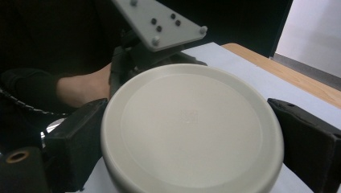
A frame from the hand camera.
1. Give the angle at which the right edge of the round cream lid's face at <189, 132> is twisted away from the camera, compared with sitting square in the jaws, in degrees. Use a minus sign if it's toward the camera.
1
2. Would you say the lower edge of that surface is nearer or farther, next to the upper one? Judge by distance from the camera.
Nearer.
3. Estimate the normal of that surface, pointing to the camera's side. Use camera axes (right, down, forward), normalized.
x=0.03, y=-0.68, z=-0.74
